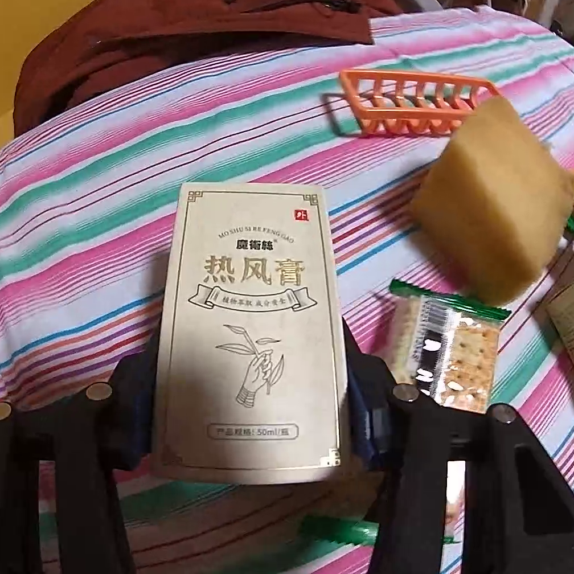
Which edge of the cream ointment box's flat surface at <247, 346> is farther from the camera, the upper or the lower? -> Upper
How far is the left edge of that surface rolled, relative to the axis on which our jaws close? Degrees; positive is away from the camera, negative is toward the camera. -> 0
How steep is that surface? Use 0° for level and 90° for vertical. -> 4 degrees
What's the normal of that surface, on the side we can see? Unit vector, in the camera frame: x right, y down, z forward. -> [0.10, -0.47, -0.88]
